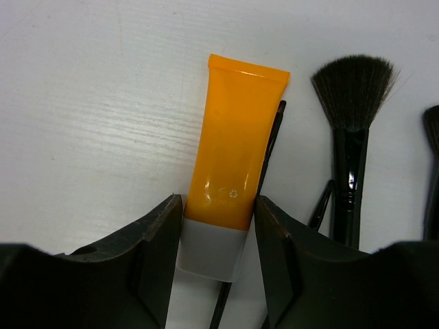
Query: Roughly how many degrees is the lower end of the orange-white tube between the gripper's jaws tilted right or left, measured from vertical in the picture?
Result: 12° left
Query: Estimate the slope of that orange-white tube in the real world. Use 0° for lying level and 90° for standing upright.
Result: 0°
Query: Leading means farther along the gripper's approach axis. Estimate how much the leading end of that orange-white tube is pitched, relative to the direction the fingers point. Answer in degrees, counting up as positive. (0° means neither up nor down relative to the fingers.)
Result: 40
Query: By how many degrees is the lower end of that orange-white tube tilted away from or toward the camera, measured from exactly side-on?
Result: 0°
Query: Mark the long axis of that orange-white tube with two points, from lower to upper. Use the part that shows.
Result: x=205, y=277 and x=250, y=62
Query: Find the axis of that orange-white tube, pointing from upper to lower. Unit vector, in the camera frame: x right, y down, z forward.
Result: (-0.21, 0.98, -0.01)
